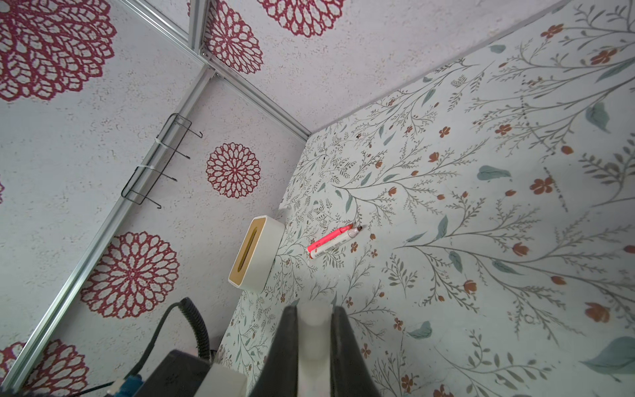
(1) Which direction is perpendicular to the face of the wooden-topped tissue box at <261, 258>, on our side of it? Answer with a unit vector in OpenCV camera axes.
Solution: [0.56, -0.11, -0.82]
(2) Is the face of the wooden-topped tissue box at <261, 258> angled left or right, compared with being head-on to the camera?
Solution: right
